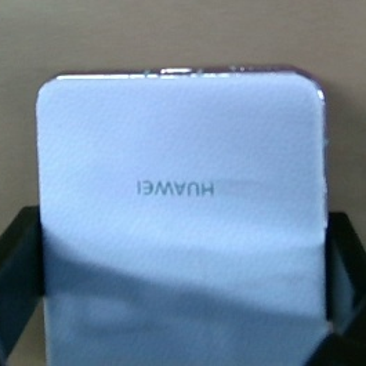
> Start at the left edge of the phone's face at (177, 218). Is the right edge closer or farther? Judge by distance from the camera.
closer
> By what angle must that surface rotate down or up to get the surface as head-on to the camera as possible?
turn it up by 19°
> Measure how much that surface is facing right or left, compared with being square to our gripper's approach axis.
left by 4°
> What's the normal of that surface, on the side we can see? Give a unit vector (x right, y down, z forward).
x=-0.14, y=0.26, z=-0.96
